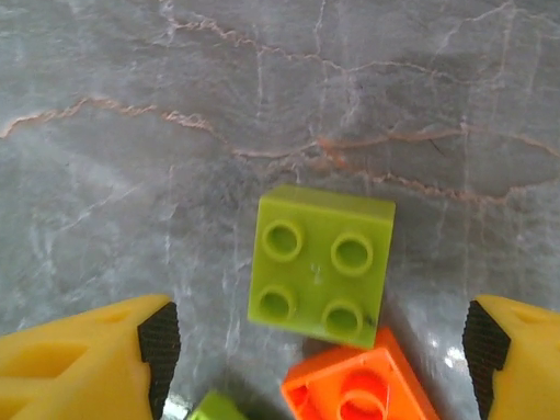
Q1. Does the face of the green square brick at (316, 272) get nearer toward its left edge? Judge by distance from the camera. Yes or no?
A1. No

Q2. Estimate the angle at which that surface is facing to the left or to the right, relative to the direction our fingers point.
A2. Left by 11 degrees

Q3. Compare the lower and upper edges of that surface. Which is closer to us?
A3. Upper

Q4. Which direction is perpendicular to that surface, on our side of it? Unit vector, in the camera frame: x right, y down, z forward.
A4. (-0.26, 0.21, -0.94)

